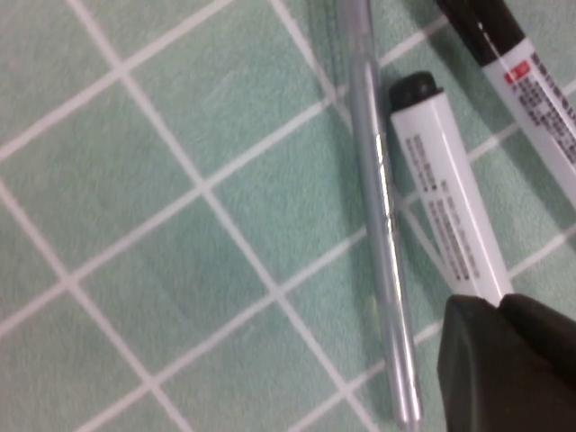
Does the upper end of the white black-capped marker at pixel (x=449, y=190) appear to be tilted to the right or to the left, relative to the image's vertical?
to the left
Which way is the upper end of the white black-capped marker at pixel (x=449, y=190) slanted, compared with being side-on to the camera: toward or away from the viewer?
toward the viewer
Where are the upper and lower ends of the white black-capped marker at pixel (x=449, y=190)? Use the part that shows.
(x=410, y=75) and (x=489, y=307)
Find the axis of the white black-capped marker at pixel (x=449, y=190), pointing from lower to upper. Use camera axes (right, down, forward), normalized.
[-0.36, -0.93, -0.13]
